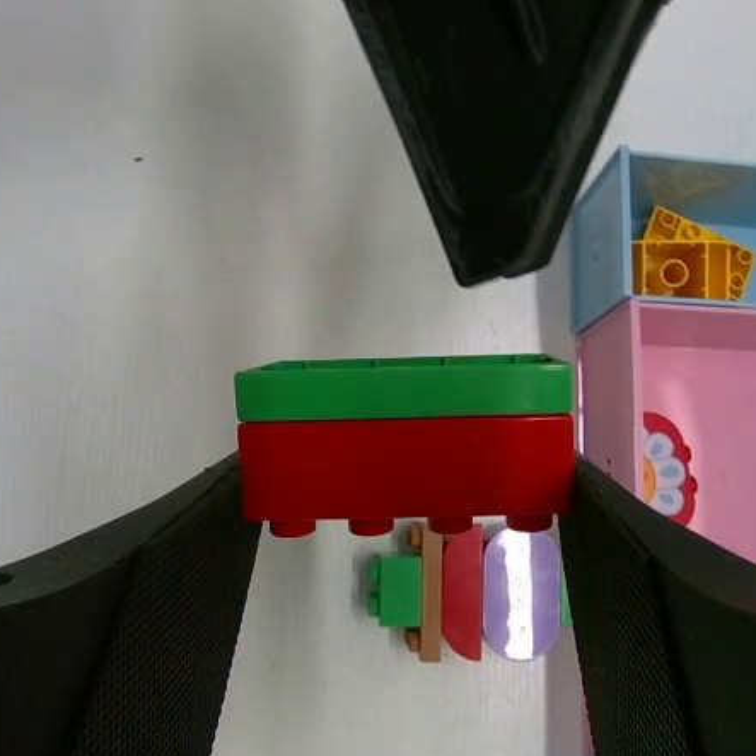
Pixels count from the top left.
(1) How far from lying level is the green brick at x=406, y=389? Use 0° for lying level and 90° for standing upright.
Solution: 9 deg
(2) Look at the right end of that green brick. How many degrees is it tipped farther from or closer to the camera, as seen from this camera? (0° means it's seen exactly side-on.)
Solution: closer by 4 deg
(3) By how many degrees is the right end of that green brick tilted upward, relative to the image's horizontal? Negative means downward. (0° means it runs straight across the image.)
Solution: 1
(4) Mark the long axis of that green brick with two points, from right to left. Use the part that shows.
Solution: x=572, y=385 and x=236, y=392
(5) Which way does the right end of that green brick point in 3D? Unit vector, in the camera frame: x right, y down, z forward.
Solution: (0.99, -0.02, -0.11)
